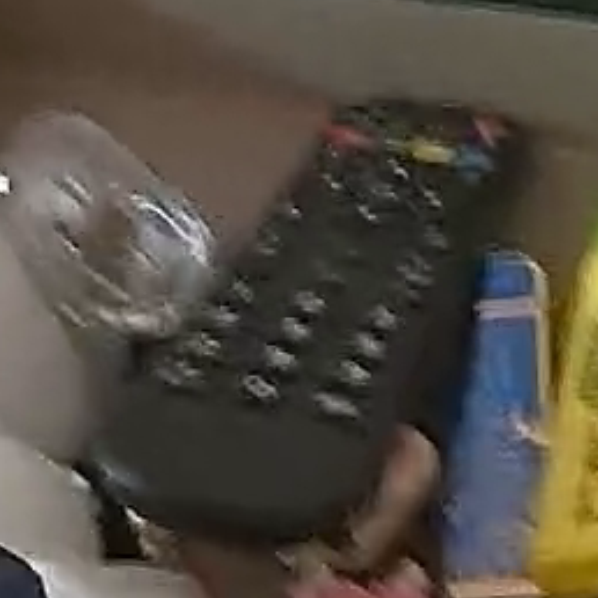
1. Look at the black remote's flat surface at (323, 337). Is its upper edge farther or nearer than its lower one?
Farther
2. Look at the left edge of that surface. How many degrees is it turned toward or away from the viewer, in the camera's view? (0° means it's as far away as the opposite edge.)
Away from the viewer by 1°
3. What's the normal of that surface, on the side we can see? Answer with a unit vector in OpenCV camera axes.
(-0.01, -0.84, -0.54)
